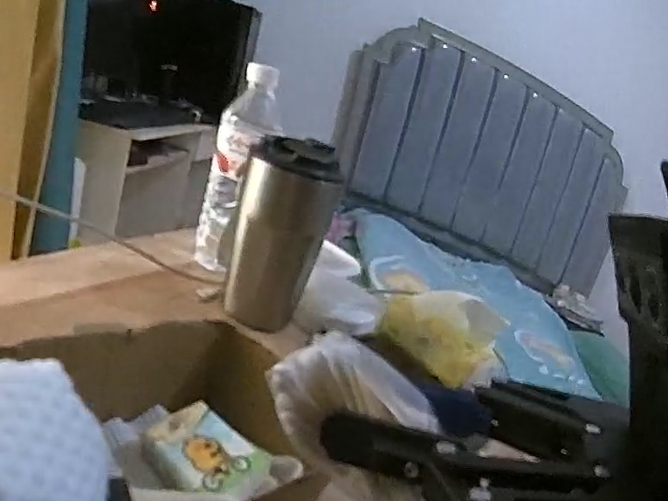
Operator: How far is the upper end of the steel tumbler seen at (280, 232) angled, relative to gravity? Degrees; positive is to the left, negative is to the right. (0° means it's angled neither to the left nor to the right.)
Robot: 2
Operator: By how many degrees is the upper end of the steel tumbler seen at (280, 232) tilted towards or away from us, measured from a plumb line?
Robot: Towards us by 3 degrees.
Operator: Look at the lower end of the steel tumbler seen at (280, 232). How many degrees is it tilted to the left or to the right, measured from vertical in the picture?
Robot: To the left by 14 degrees.
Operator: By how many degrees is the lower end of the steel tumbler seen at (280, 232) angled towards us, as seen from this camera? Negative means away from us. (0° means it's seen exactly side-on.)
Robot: -19
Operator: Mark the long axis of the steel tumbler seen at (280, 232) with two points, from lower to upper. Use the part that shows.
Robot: (253, 328) and (302, 136)
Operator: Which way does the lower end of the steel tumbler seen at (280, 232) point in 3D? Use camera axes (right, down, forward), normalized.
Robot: x=-0.31, y=0.90, z=0.32
